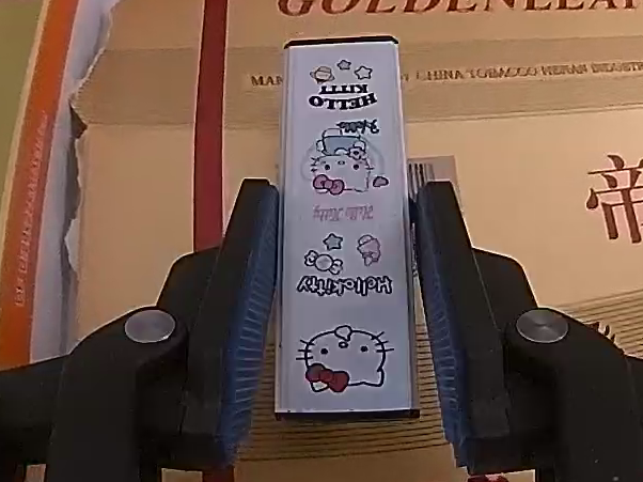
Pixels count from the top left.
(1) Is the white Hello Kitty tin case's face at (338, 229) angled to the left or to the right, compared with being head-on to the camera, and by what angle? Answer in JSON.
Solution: {"direction": "left", "degrees": 1}
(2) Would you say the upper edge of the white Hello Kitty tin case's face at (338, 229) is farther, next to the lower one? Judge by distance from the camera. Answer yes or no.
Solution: yes
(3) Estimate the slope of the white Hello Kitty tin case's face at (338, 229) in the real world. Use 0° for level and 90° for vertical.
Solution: 6 deg
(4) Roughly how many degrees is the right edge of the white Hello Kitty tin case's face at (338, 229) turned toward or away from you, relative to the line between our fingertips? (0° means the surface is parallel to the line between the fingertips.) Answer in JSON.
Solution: {"direction": "toward", "degrees": 1}
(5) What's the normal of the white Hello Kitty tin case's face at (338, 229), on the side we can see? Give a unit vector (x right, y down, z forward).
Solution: (-0.04, -0.27, -0.96)
